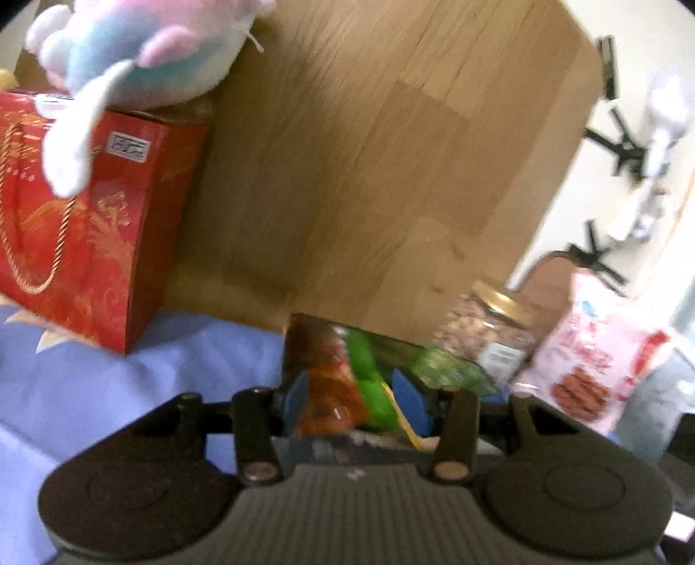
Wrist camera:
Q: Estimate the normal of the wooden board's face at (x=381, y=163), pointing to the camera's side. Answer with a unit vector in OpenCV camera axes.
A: (0.12, 0.50, -0.86)
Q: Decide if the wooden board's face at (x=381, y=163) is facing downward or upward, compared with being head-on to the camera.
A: down
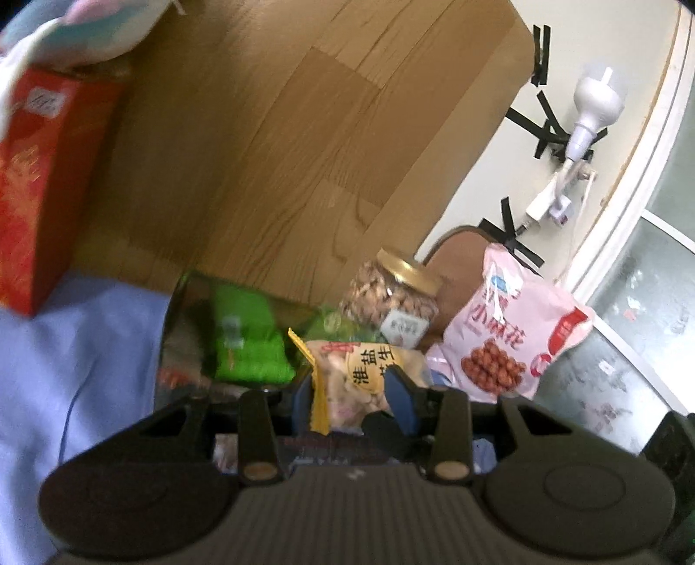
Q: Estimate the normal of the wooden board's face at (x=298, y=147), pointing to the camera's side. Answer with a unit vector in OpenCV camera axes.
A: (0.31, 0.55, -0.77)
